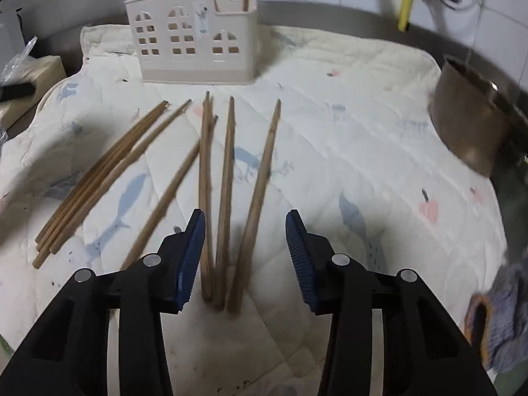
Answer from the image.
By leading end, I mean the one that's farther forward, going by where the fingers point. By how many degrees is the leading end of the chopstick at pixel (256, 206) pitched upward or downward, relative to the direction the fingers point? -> Up by 29 deg
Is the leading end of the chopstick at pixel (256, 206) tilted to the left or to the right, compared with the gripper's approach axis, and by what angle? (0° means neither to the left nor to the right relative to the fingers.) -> Right by 14 deg
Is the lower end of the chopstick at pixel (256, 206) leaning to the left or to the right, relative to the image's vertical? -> Left
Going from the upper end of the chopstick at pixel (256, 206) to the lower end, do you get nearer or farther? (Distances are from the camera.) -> Nearer
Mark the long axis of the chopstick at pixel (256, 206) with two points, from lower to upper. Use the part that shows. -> (231, 312) and (278, 99)
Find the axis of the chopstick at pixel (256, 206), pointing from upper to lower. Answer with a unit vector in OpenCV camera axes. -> x=-0.15, y=0.79, z=-0.59
